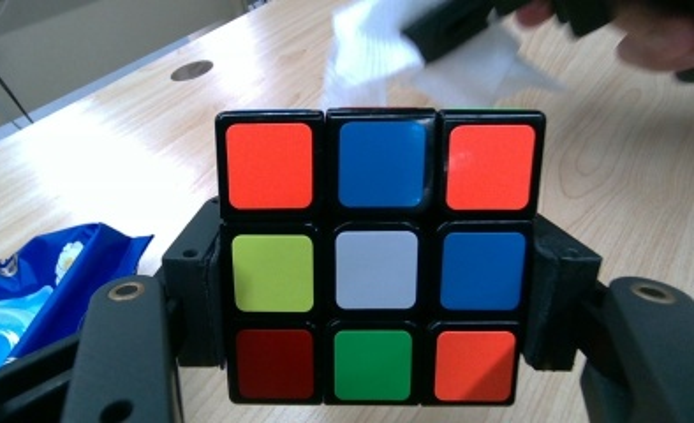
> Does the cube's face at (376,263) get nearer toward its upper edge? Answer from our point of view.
yep
